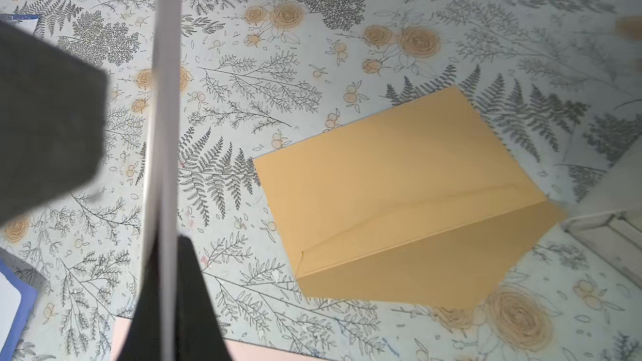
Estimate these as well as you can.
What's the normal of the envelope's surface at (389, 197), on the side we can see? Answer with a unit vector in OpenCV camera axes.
(0.08, -0.21, -0.98)

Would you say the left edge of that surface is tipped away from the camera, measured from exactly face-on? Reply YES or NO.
NO

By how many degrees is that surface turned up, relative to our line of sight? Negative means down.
11

